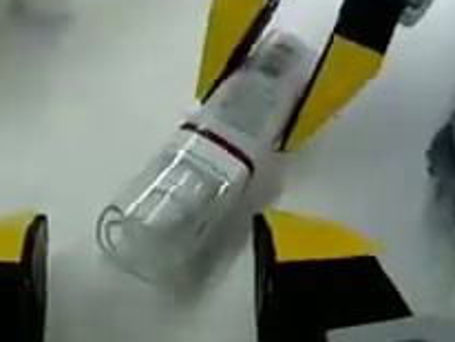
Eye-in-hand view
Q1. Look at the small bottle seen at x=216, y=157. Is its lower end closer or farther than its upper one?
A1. closer

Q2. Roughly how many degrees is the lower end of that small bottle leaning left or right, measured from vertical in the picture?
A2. 37° left

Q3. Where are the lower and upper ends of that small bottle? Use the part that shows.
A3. x=125, y=268 and x=300, y=39

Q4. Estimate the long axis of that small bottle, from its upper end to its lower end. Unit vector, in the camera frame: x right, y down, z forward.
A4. x=-0.46, y=0.66, z=-0.59

